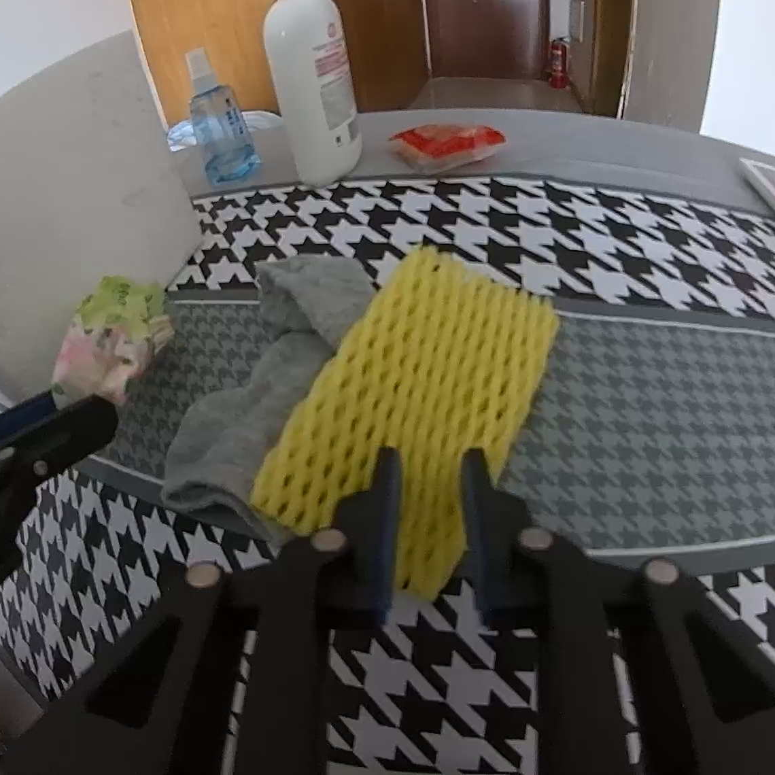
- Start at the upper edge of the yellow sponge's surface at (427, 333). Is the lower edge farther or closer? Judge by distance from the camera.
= closer
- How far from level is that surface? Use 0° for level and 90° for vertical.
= 20 deg
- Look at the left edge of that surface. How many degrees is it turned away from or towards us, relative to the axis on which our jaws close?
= towards us by 11 deg
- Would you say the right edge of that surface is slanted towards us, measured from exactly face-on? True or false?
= false
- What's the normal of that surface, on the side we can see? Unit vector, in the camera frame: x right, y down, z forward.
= x=0.11, y=-0.36, z=-0.93
